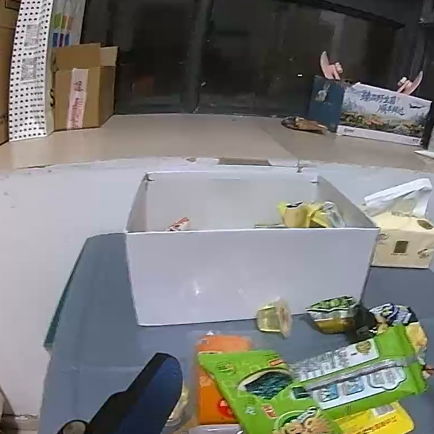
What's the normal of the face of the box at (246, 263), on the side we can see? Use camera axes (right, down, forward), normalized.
x=0.10, y=0.42, z=-0.90
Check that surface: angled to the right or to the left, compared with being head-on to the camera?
right
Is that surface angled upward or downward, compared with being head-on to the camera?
down
